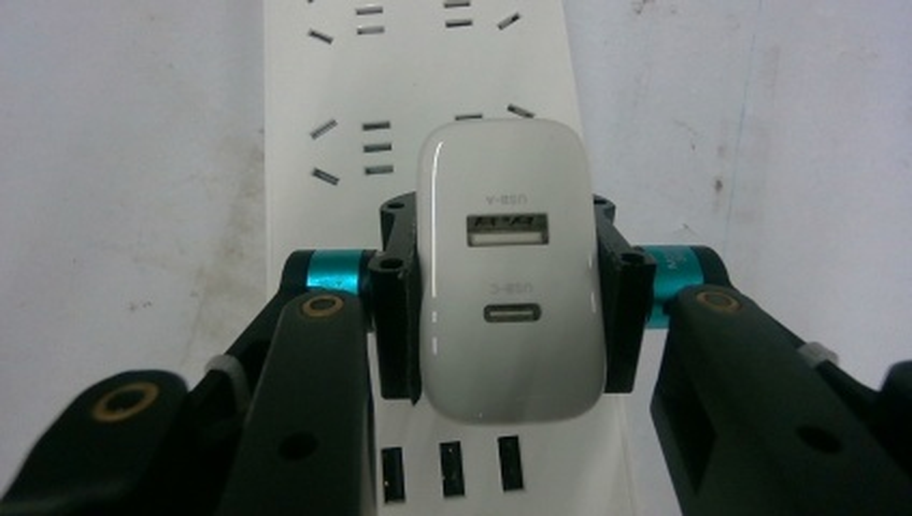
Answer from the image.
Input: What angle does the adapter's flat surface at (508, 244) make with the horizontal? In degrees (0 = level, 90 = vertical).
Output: 2 deg
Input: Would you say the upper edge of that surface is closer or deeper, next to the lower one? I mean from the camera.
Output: deeper
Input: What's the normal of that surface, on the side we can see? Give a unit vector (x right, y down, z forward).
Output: [0.00, -0.22, -0.97]
